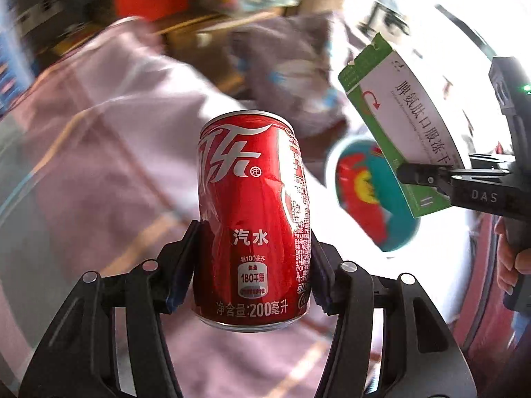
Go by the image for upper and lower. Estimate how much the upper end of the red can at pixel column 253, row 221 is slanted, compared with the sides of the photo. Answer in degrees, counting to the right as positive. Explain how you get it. Ends: upper column 248, row 110; lower column 256, row 331
Result: -2
